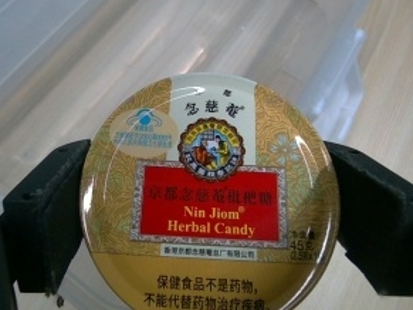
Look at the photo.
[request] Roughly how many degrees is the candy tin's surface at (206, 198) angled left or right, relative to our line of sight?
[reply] 5 deg right
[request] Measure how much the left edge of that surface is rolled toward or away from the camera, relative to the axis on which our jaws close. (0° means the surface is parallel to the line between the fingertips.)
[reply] 0 deg
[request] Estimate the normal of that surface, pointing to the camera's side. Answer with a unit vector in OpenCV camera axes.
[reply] x=0.09, y=-0.16, z=-0.98
